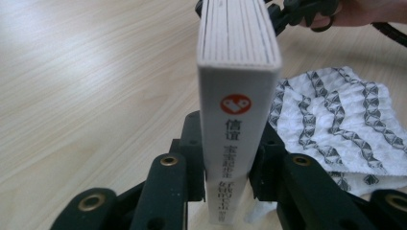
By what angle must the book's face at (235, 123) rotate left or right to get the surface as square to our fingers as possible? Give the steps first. Normal (right, down, forward): x=-0.07, y=0.72, z=-0.69
Fingers: x=0.00, y=-0.32, z=0.95
Result: Turn it right by 4°.
